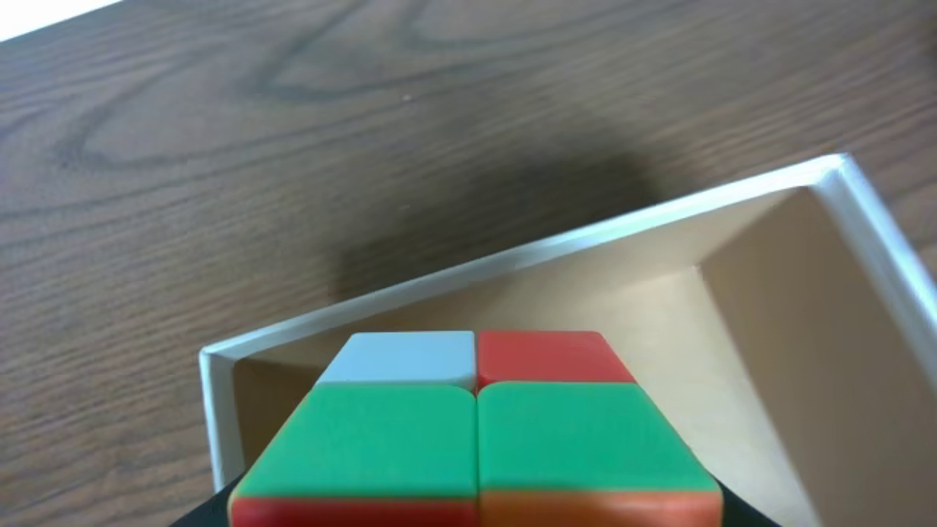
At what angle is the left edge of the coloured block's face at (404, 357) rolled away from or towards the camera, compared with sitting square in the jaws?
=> 0°
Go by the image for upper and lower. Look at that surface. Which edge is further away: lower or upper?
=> upper
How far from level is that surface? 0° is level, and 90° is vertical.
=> 57°
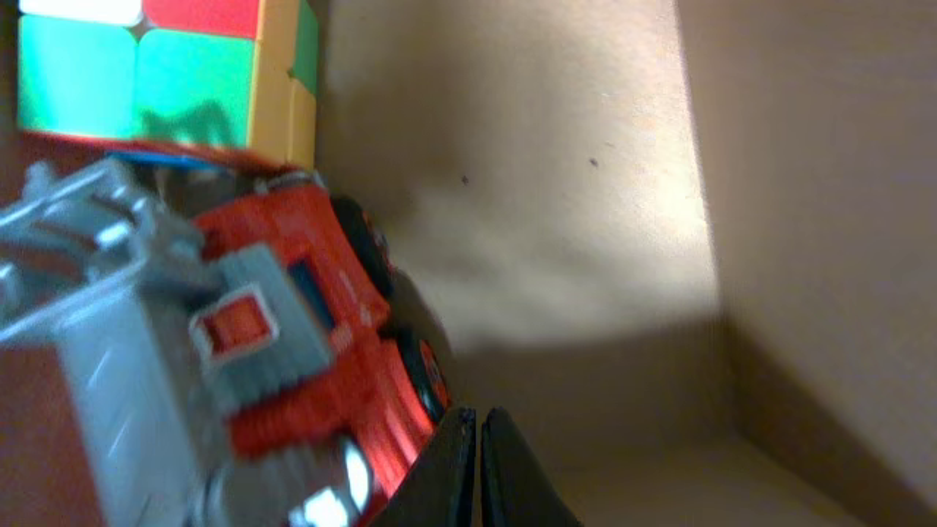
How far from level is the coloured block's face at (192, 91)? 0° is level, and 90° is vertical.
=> 2°
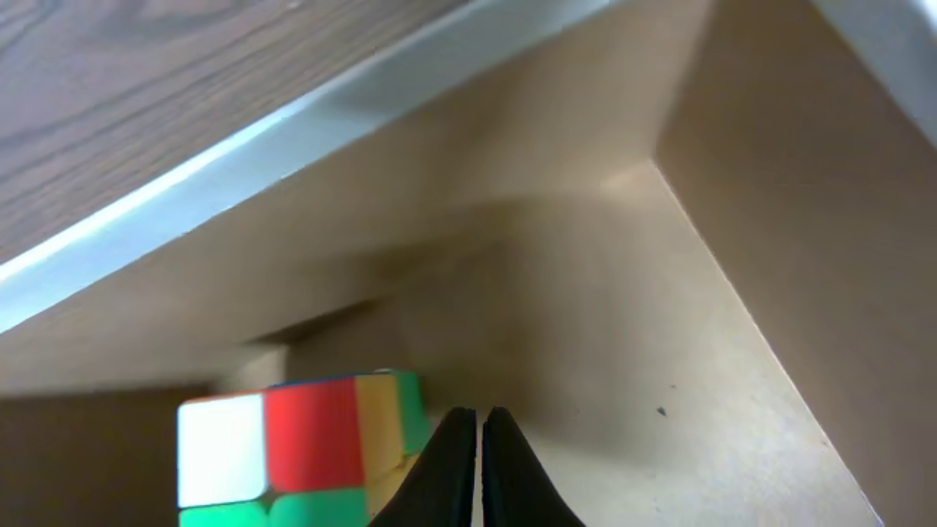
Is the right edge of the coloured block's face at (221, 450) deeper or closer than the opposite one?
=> closer
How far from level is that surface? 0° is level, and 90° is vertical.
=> 4°
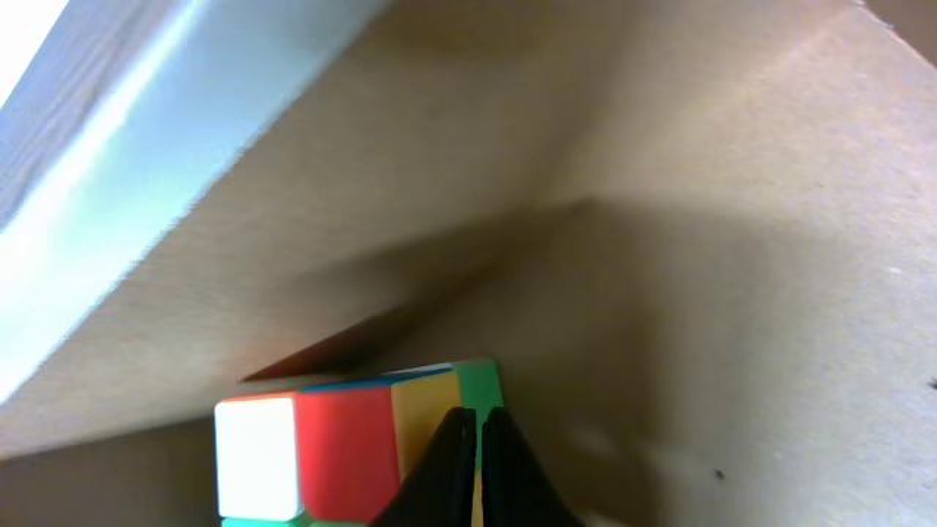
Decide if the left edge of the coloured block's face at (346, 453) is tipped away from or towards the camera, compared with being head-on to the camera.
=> away
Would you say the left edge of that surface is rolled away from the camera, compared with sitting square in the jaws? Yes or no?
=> yes
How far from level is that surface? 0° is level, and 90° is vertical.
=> 3°
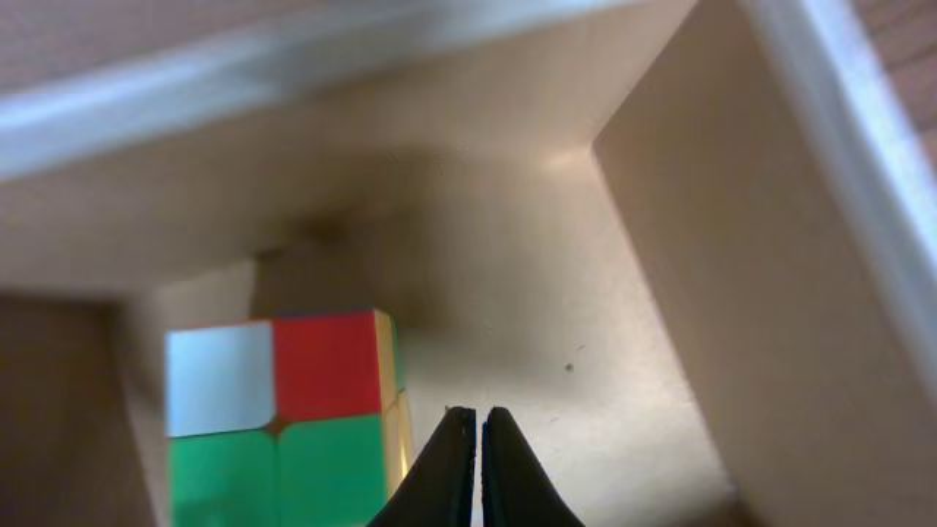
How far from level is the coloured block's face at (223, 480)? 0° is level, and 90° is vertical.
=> 3°
